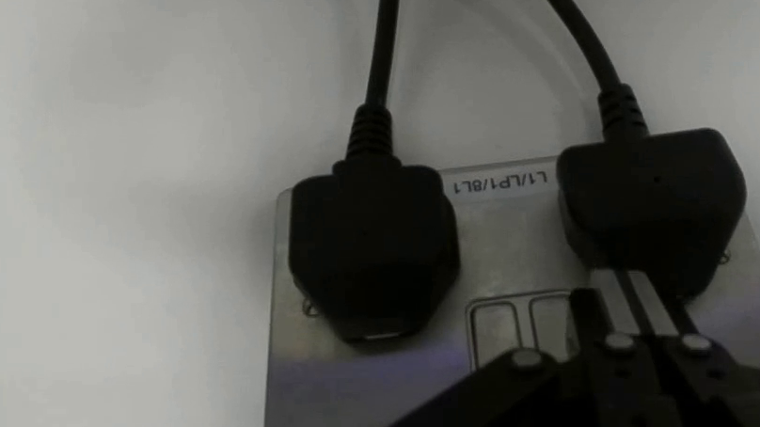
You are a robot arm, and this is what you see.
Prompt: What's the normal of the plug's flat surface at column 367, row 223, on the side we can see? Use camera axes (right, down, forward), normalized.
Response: [-0.16, -0.56, -0.82]

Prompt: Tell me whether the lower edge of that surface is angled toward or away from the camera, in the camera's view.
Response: toward

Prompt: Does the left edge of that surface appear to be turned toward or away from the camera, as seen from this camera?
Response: away

